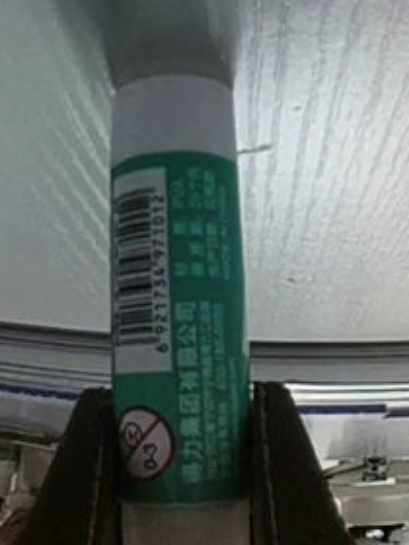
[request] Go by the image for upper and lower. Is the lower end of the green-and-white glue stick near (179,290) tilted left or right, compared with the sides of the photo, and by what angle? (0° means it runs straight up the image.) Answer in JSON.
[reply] {"direction": "right", "degrees": 1}
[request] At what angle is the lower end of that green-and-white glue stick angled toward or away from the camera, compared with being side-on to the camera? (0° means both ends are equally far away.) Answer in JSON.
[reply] {"direction": "toward", "degrees": 6}
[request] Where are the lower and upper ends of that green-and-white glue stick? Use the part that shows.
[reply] (185,505) and (175,76)
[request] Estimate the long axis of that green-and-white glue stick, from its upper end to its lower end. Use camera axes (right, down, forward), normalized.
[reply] [0.03, 0.99, -0.13]
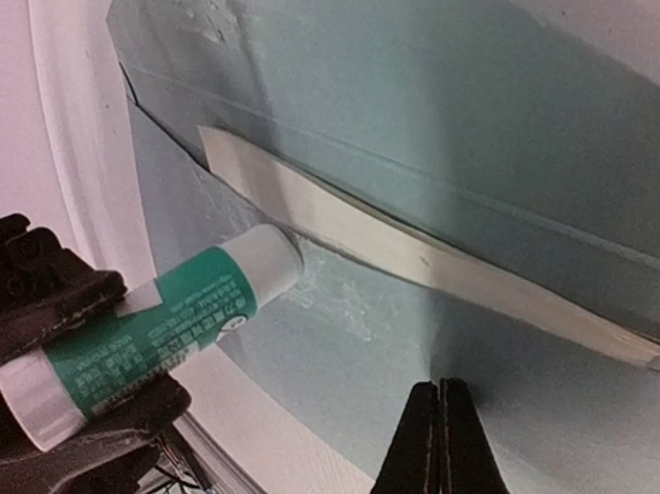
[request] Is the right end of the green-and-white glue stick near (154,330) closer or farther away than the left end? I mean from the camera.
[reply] Farther away
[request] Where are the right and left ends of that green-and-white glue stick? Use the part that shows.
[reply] (290,241) and (17,421)
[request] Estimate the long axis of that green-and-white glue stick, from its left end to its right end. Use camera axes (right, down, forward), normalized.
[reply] [0.64, -0.46, 0.61]
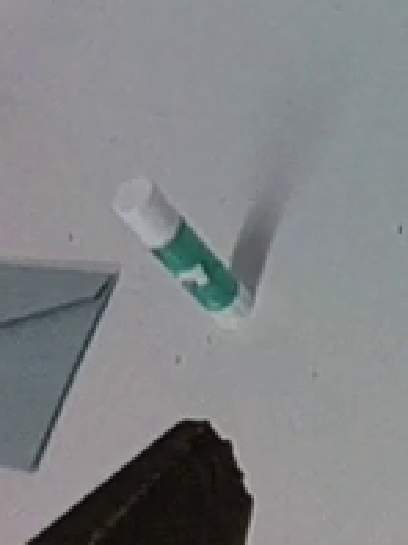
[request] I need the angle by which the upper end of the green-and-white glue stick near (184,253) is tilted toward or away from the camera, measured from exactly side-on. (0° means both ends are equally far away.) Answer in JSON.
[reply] {"direction": "toward", "degrees": 38}
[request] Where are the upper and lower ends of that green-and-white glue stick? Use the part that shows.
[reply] (122,185) and (247,320)
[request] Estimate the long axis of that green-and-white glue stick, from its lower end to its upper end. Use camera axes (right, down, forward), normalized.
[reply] [-0.54, -0.56, -0.63]
